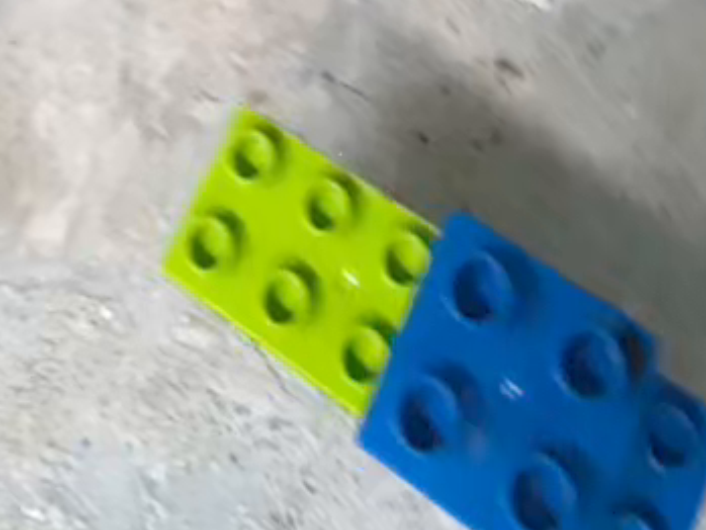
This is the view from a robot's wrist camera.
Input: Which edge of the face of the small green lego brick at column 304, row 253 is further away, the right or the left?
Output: left
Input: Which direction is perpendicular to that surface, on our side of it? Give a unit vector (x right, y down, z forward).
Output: x=-0.19, y=-0.08, z=-0.98
